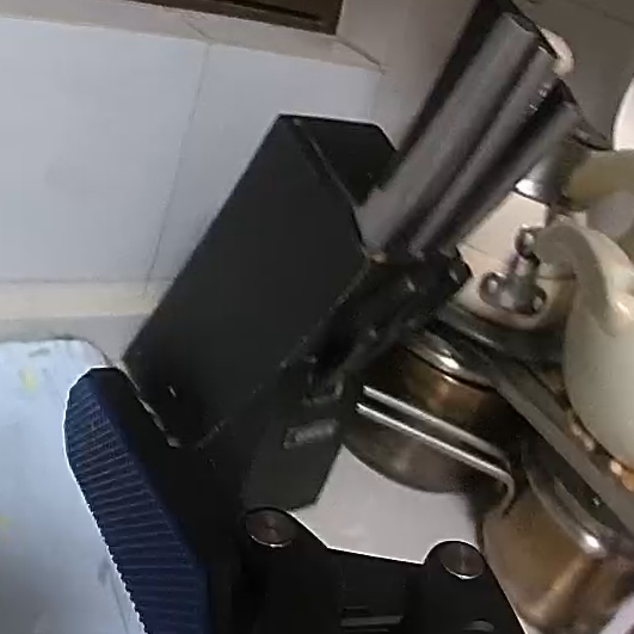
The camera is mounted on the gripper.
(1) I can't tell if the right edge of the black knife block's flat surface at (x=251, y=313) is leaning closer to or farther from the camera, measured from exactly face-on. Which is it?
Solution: closer
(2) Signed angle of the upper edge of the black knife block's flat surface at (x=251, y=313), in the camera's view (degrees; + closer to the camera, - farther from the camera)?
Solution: 5
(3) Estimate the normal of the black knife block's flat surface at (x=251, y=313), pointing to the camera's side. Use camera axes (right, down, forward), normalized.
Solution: (-0.71, 0.07, -0.70)
